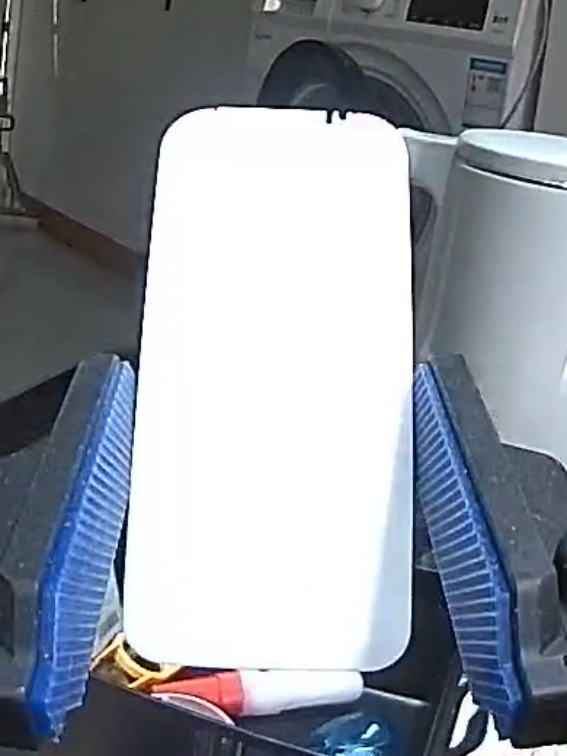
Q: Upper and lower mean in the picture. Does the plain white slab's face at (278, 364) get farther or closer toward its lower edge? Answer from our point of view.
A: Closer
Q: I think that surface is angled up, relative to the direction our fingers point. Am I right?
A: Yes
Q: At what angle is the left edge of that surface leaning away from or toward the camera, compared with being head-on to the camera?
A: Toward by 2°
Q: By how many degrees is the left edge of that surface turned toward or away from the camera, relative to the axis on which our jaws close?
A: Toward by 1°
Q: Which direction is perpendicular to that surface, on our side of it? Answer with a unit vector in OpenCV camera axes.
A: (0.03, -0.21, -0.98)
